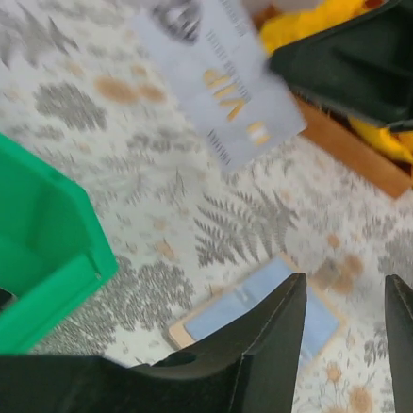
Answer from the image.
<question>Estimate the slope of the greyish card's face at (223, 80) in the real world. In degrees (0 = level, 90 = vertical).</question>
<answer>51°</answer>
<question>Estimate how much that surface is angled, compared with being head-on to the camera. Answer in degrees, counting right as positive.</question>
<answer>5</answer>
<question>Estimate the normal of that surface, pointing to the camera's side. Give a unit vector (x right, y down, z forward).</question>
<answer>x=0.03, y=0.11, z=-0.99</answer>
